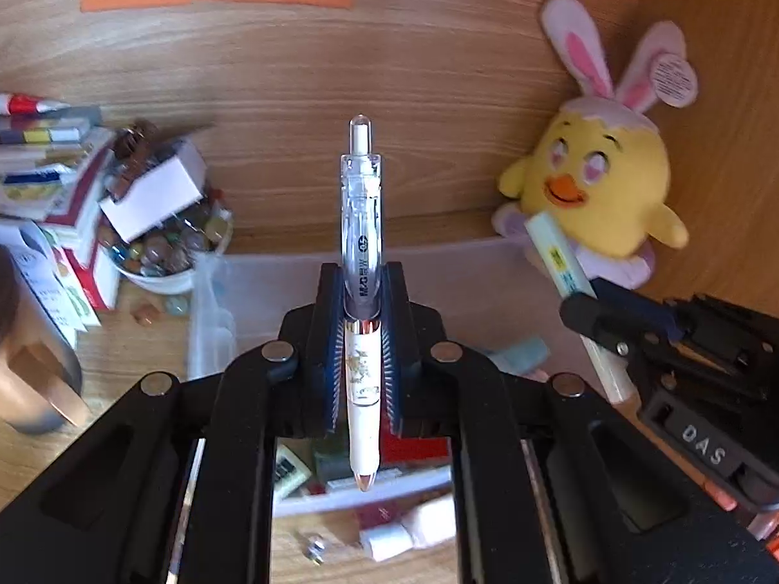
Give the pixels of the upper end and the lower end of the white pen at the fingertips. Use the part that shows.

(362, 115) and (364, 490)

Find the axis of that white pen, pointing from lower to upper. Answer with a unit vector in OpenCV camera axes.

x=0.01, y=-0.94, z=-0.33

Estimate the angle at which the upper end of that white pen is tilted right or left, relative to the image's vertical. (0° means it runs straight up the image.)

0°

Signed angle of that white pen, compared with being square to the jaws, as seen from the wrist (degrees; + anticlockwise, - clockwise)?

1

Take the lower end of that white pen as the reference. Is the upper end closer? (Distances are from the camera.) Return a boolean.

true

